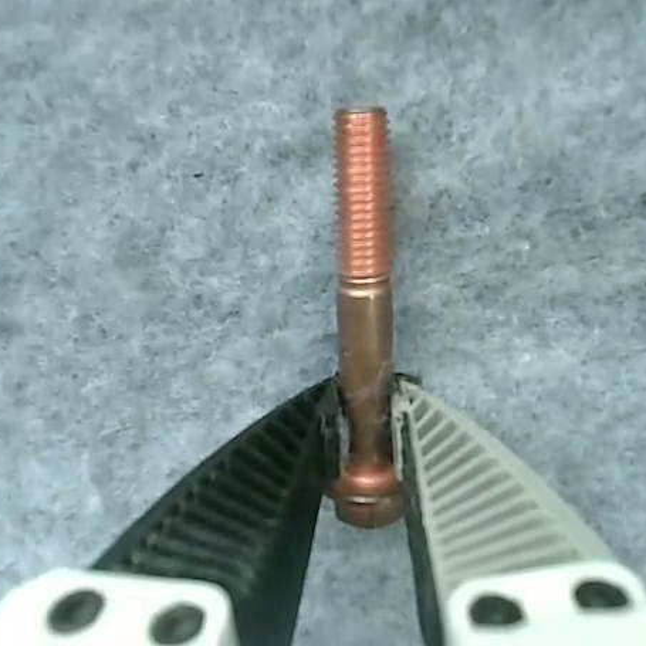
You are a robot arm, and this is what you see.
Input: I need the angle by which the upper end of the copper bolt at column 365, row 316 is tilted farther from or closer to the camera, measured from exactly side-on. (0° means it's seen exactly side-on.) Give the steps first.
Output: Ends: upper column 362, row 108; lower column 368, row 527
Axis, lower to upper (right, down, forward): x=-0.03, y=-0.95, z=-0.30
Result: 19° closer to the camera
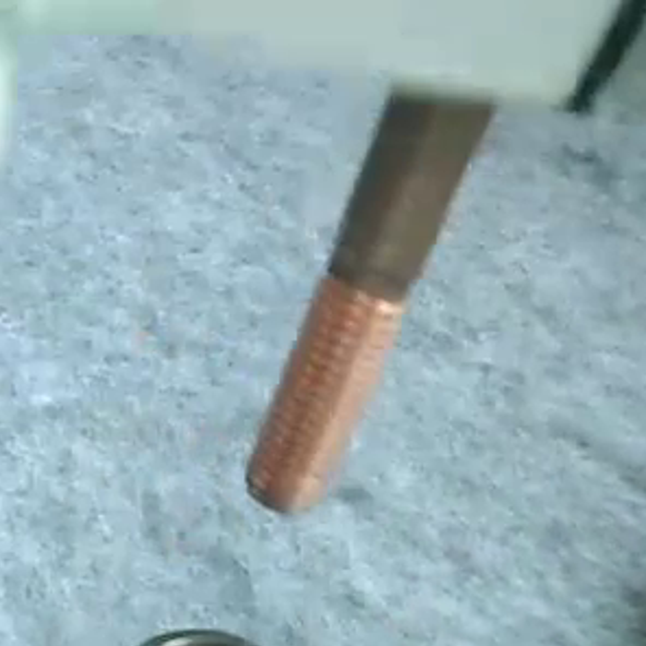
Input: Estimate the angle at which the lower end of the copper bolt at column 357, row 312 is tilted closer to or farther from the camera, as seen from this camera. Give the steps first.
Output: Ends: lower column 275, row 509; upper column 448, row 90
Axis, upper to lower (right, down, forward): x=-0.35, y=0.88, z=0.33
Result: 19° farther from the camera
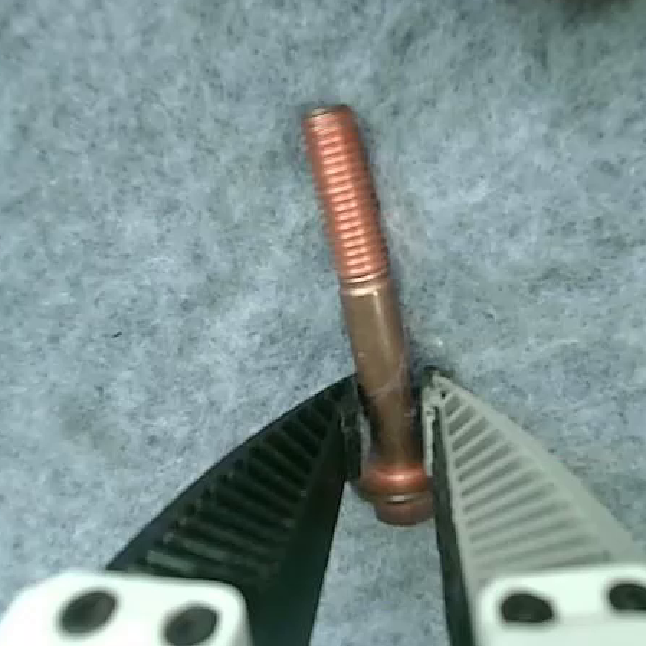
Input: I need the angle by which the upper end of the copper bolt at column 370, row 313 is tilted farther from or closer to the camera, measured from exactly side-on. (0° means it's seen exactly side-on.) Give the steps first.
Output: Ends: upper column 331, row 105; lower column 410, row 524
Axis, lower to upper (right, down, forward): x=-0.20, y=-0.92, z=-0.33
Result: 21° closer to the camera
